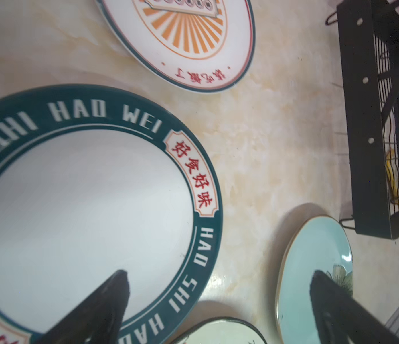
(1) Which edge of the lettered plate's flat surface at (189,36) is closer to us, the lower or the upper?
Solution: The lower edge
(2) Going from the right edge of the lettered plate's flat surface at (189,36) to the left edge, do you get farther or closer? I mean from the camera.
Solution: Closer
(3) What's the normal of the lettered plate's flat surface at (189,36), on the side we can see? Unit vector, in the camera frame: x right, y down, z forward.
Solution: x=0.45, y=-0.07, z=-0.89
